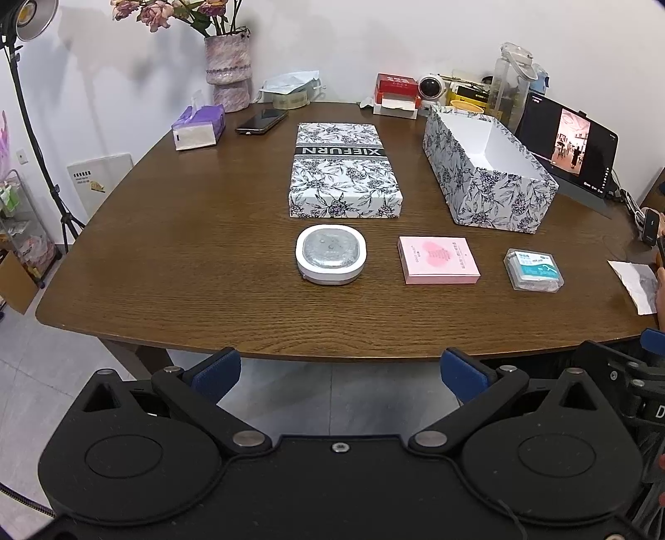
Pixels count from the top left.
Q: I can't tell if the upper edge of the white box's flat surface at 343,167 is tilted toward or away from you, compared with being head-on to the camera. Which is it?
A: Away from me.
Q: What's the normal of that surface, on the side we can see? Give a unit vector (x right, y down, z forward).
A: (0.04, -0.67, -0.74)
